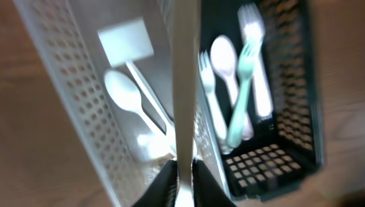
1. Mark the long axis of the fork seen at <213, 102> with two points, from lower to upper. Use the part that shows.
<226, 154> and <200, 52>
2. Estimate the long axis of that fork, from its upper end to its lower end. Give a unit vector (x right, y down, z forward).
(0.27, 0.94, 0.21)
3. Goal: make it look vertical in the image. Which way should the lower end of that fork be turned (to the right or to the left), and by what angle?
turn it left by 14 degrees
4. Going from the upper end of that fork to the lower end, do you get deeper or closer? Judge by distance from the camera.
deeper
